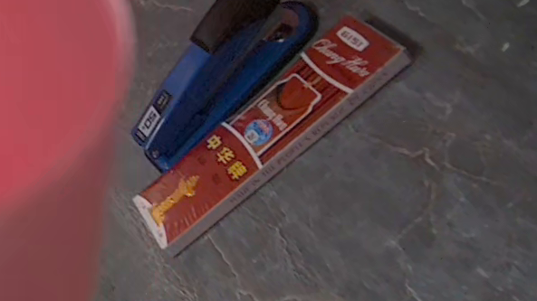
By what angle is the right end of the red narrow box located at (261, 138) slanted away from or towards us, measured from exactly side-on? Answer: 0 degrees.
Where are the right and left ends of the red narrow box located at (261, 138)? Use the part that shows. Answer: (384, 32) and (150, 233)
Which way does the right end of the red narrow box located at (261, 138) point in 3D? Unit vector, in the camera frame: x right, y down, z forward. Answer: [0.74, -0.67, -0.01]
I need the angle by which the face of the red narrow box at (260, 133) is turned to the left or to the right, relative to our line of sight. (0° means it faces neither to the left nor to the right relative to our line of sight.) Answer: Left by 28 degrees.
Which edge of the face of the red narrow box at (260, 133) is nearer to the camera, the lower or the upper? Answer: Lower.
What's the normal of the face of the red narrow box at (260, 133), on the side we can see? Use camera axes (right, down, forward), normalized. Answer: [-0.41, -0.44, -0.80]
